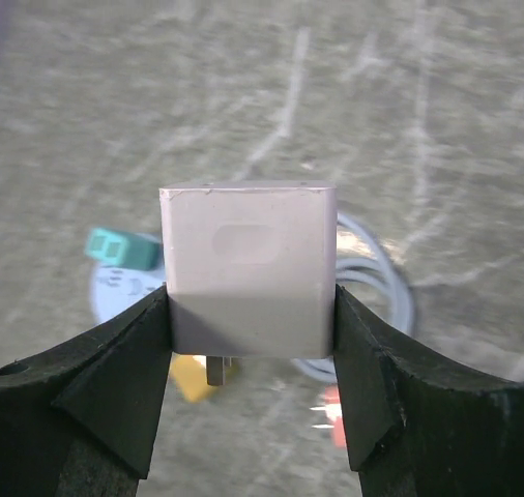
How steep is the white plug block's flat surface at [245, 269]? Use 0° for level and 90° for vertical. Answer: 29 deg
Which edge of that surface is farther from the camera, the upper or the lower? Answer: the lower edge
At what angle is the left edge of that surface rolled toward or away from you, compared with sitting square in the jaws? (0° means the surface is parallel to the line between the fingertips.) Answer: away from me by 4 deg
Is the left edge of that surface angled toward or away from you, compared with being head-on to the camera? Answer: away from me
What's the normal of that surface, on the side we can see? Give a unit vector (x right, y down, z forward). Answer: x=-0.10, y=0.24, z=-0.97
